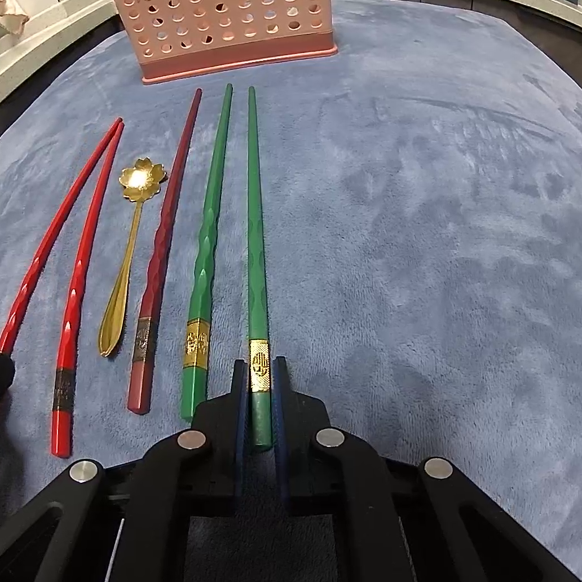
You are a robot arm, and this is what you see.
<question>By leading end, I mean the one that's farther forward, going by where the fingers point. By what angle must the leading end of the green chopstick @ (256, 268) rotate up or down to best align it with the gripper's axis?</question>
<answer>turn it 43 degrees down</answer>
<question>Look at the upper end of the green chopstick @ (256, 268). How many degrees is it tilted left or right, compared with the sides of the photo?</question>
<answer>2 degrees left</answer>
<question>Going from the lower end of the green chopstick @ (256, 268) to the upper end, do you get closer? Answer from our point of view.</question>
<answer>no</answer>
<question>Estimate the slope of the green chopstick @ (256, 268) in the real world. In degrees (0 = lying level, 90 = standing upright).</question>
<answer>1 degree</answer>
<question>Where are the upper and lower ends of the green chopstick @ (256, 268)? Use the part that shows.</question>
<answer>(251, 87) and (261, 449)</answer>
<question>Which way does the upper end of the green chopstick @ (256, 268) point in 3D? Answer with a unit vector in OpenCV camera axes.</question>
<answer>[-0.08, -0.85, 0.52]</answer>
